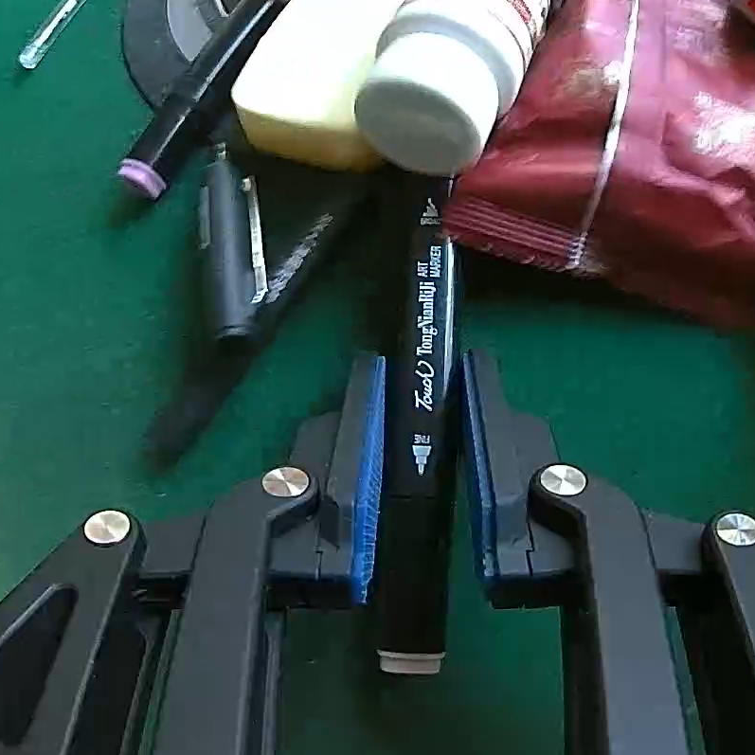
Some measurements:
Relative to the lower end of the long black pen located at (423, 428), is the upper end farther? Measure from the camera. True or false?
true

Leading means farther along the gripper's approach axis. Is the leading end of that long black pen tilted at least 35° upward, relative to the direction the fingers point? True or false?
true

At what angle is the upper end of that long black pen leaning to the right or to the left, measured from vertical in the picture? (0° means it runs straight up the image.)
right by 3°

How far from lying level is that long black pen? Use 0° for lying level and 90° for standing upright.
0°

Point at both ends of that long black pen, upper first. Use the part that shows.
(436, 178) and (407, 674)

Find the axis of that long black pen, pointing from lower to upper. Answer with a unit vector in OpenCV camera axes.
x=0.08, y=-0.96, z=0.25

